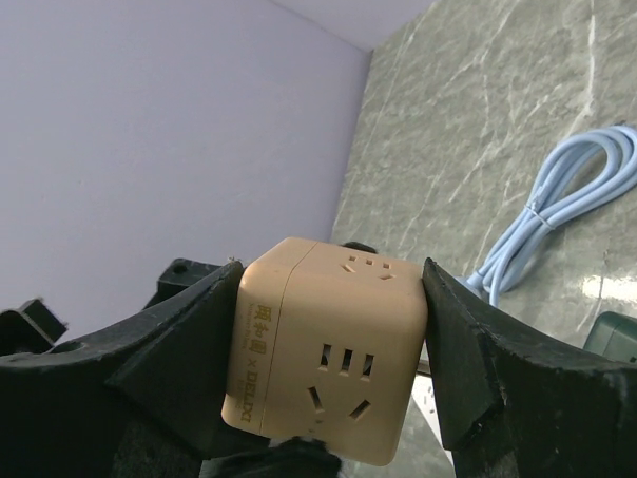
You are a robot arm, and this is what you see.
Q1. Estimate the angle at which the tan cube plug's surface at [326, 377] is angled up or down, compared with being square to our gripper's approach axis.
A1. Up by 41°.

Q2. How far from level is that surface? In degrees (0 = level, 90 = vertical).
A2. 61°.

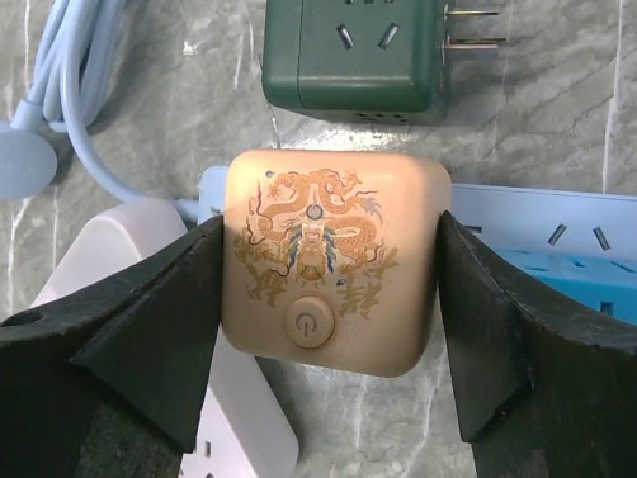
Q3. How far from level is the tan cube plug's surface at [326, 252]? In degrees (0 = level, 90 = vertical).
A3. 5°.

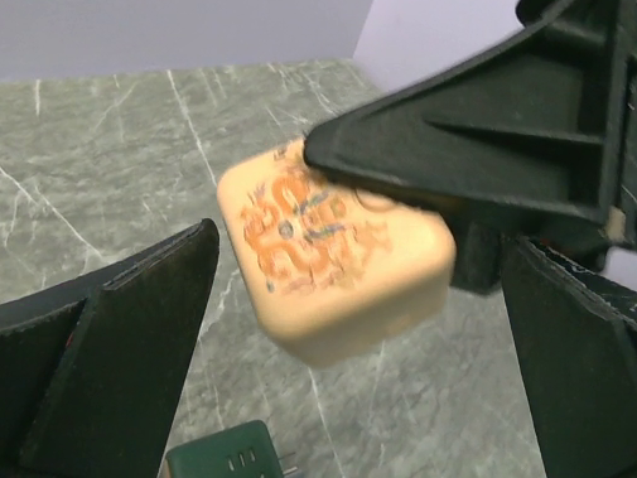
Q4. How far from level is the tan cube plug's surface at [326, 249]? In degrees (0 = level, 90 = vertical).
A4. 38°.

